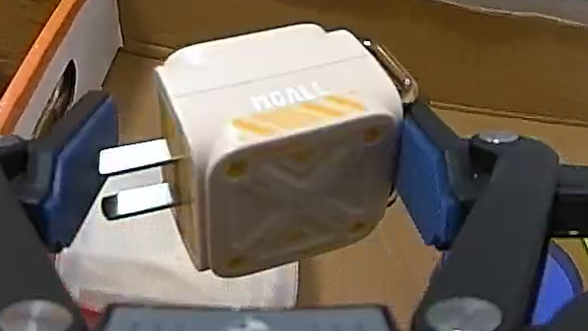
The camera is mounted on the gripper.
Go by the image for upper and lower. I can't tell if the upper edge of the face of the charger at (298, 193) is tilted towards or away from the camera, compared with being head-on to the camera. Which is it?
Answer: Towards the camera
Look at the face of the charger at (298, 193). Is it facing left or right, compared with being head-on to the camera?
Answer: Right
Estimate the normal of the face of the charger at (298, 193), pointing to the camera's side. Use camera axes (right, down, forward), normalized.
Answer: x=0.33, y=0.67, z=-0.67
